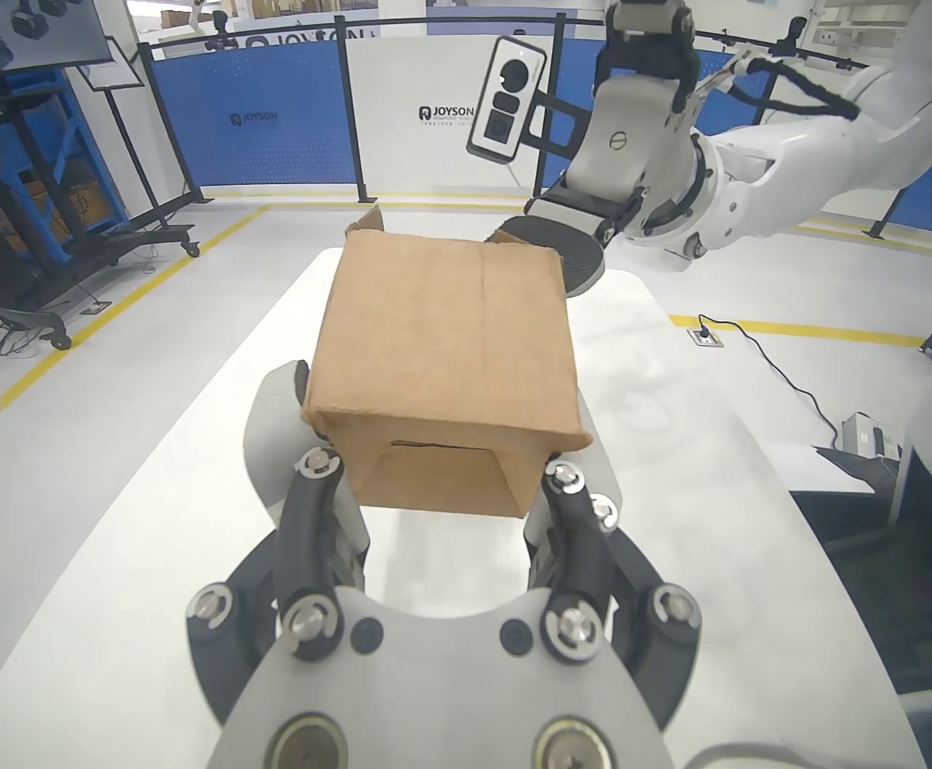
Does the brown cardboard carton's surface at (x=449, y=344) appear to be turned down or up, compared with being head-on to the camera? up
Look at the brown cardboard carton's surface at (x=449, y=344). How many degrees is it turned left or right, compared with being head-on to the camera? right by 6 degrees
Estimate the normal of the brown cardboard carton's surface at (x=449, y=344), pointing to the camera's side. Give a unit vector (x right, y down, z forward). x=0.12, y=-0.48, z=-0.87
